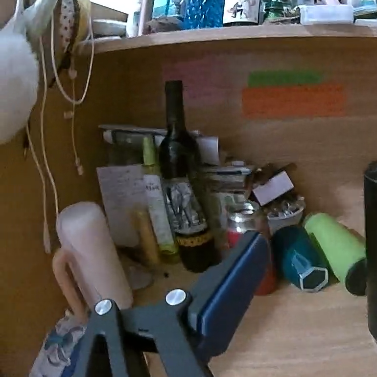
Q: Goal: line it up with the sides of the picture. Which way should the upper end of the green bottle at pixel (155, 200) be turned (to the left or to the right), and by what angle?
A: Turn it 10 degrees right.
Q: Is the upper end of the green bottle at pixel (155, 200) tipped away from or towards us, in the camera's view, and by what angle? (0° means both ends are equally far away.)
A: 19 degrees towards.
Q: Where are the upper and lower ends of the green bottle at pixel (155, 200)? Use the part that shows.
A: (147, 135) and (171, 263)
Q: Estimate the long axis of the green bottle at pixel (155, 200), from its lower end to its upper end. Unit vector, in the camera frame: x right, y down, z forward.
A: [-0.13, -0.95, -0.29]
